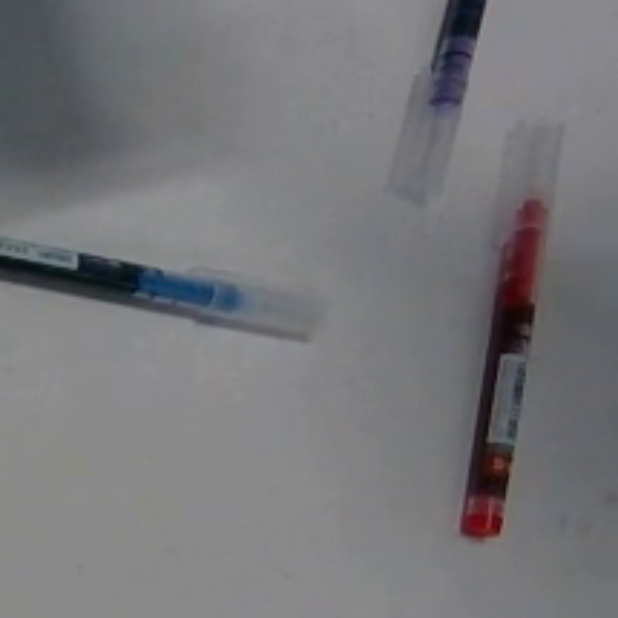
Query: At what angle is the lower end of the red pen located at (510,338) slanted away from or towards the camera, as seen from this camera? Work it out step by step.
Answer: Ends: lower (483,539); upper (540,123)
Axis, upper to lower (right, down, forward): x=-0.09, y=0.87, z=-0.48
Result: towards by 28°
